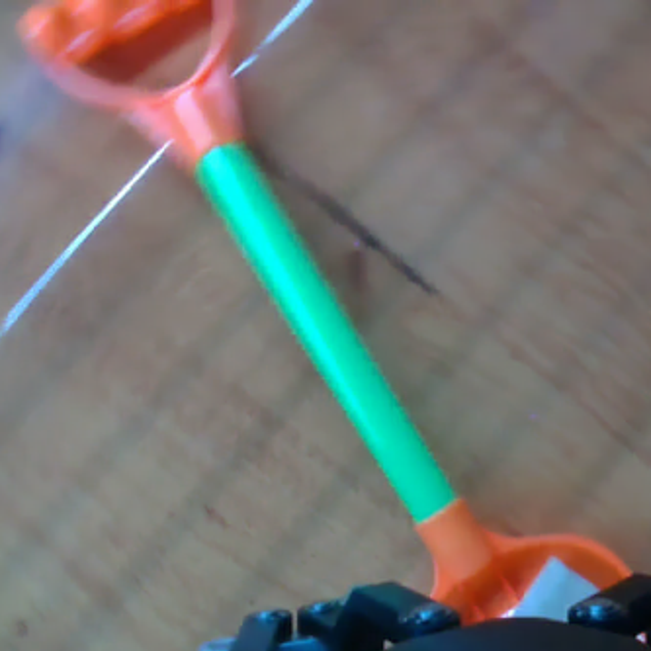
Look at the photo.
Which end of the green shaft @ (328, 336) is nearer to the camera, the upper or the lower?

lower

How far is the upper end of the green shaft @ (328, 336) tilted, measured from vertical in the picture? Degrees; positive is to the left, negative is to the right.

32

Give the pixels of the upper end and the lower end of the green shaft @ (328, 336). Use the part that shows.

(212, 150) and (437, 512)

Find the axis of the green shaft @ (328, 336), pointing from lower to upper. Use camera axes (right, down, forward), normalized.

(-0.51, -0.84, 0.17)

